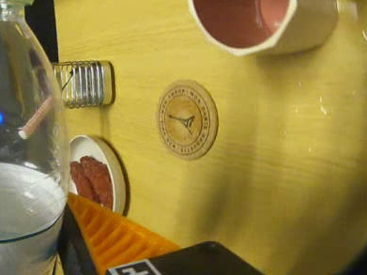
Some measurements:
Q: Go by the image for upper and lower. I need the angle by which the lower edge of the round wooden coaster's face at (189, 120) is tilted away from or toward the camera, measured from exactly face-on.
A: 7 deg away
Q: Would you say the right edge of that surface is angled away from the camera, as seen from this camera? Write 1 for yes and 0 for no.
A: 0
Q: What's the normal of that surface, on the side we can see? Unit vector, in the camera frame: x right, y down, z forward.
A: (-0.71, 0.11, -0.69)
